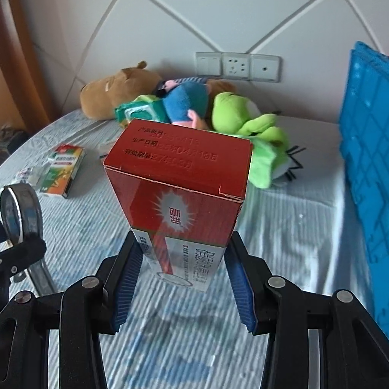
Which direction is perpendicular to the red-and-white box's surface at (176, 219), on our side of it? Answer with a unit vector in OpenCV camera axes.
[-0.24, 0.79, -0.57]
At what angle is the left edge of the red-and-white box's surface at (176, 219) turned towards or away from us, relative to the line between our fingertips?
away by 16 degrees
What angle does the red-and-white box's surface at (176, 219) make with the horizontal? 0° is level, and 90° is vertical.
87 degrees
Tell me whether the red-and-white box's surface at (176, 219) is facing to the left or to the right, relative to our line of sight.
left
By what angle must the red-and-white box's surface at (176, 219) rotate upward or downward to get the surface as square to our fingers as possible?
turn it up by 35 degrees
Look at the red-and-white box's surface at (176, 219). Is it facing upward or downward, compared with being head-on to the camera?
down
